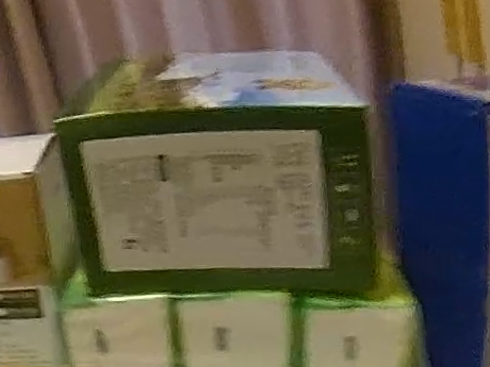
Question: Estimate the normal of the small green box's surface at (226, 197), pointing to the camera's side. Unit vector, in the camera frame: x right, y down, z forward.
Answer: x=0.01, y=0.26, z=-0.97

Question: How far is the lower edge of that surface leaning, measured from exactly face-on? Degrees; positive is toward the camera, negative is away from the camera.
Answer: -16

